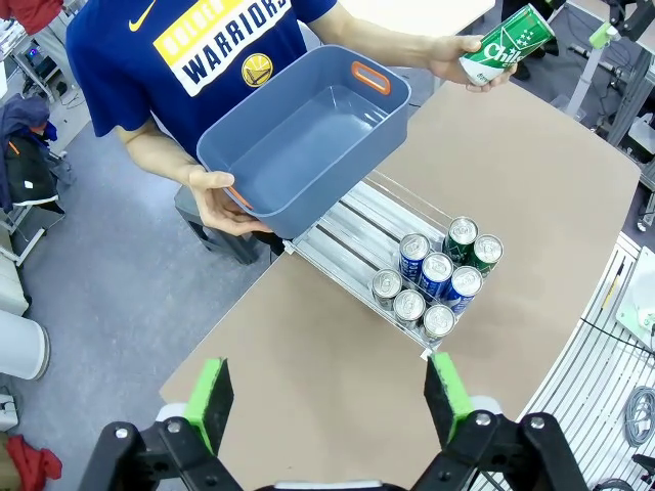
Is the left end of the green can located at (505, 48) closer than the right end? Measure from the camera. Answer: no
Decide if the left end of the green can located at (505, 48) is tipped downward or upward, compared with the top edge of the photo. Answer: downward
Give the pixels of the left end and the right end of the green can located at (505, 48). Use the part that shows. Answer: (468, 78) and (543, 18)
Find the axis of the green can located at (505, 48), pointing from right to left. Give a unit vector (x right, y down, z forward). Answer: [-0.38, 0.22, 0.90]
